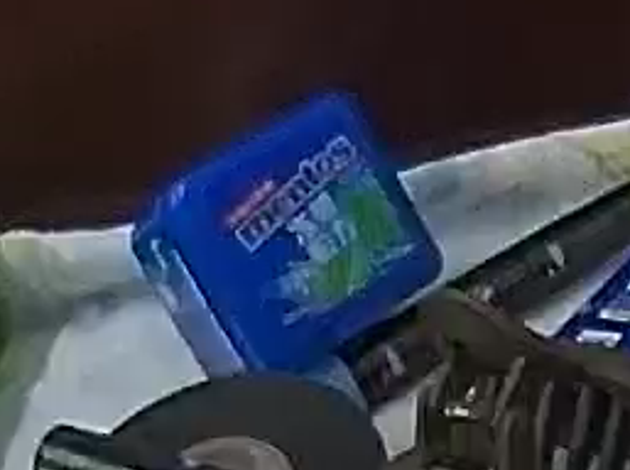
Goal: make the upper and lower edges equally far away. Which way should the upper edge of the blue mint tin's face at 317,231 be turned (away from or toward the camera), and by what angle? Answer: turn it 11 degrees toward the camera
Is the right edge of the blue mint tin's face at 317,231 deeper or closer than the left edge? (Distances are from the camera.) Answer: deeper
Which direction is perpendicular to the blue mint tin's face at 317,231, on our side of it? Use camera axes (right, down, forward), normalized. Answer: (0.28, -0.18, -0.94)
